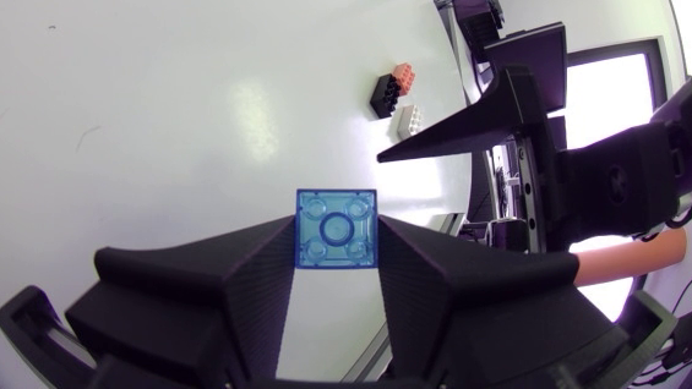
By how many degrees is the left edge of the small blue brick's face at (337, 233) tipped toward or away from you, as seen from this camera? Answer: Toward by 2 degrees.
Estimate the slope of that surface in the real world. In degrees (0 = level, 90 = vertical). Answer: 49 degrees.
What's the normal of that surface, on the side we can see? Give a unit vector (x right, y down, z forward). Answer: (0.06, -0.10, -0.99)
